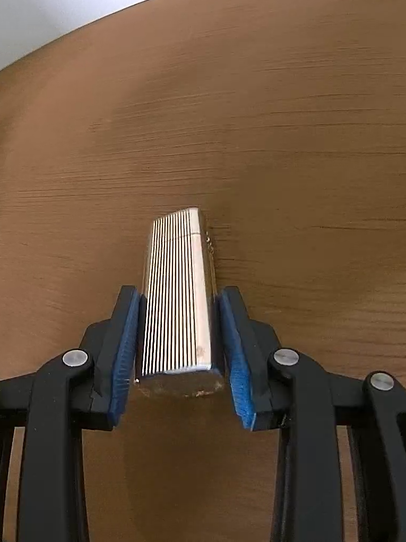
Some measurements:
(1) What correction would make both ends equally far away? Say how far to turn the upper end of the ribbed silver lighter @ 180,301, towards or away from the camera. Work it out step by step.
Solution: Ends: upper 182,207; lower 178,395
Axis, lower to upper (right, down, forward): (-0.02, -0.80, 0.60)
Result: turn it 34° towards the camera
